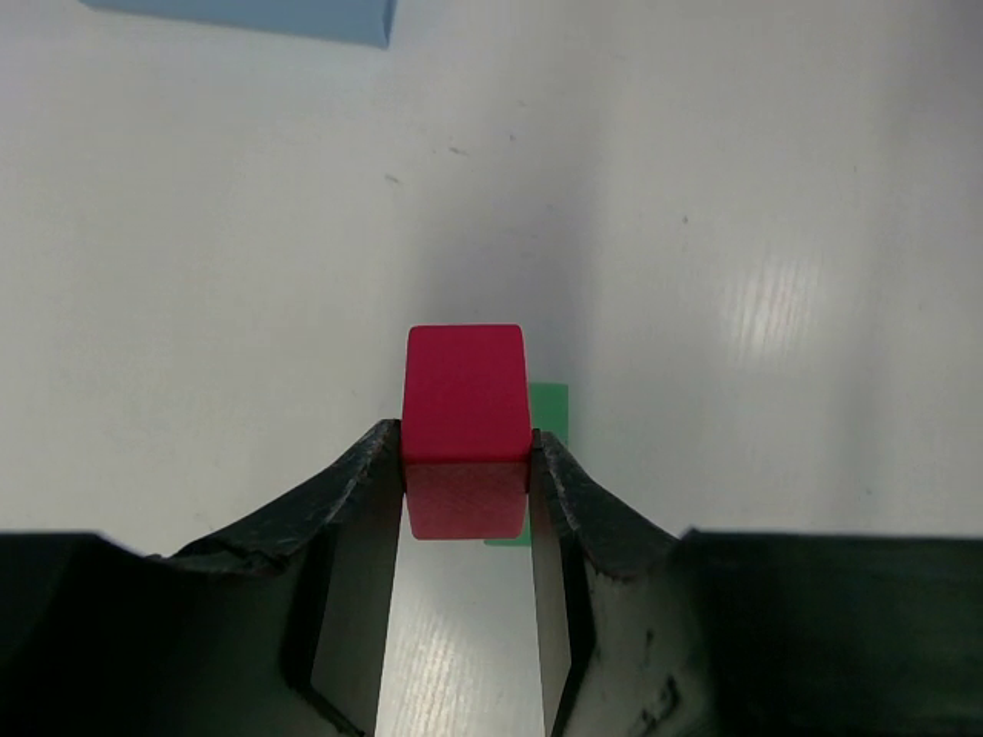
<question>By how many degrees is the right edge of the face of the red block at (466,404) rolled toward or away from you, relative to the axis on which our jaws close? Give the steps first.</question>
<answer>Normal (right, down, forward): [0.01, -0.69, -0.72]
Line between the fingertips: [1.00, 0.01, -0.01]
Result: 0°</answer>
